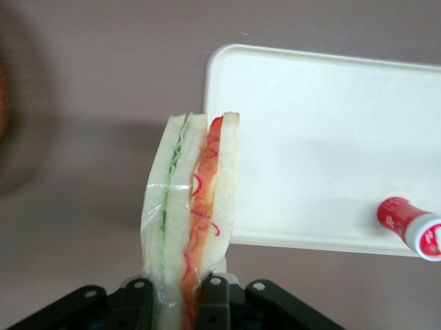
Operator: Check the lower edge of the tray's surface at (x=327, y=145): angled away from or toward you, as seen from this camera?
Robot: Away
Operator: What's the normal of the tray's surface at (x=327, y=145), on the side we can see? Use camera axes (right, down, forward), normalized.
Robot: (0.01, 0.22, -0.98)
